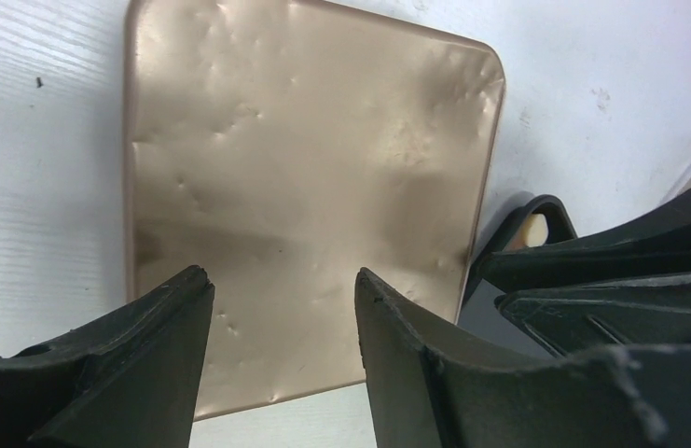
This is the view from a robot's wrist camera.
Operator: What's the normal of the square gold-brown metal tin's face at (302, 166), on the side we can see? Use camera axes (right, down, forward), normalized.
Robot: (0.53, 0.23, -0.81)
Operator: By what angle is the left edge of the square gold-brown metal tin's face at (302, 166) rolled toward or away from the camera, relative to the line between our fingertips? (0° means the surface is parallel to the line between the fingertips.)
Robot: toward by 26°
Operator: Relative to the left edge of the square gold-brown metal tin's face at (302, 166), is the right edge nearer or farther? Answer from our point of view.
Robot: farther
